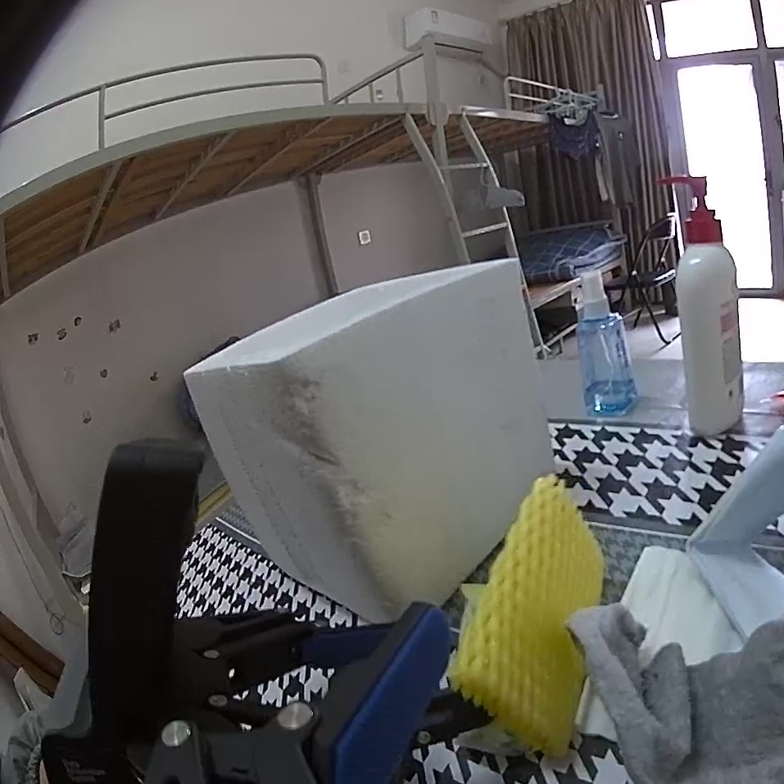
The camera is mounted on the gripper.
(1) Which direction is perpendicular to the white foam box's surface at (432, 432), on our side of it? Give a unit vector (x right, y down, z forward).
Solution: [0.63, 0.02, -0.78]
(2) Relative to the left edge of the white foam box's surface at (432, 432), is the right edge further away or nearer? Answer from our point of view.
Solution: Further away
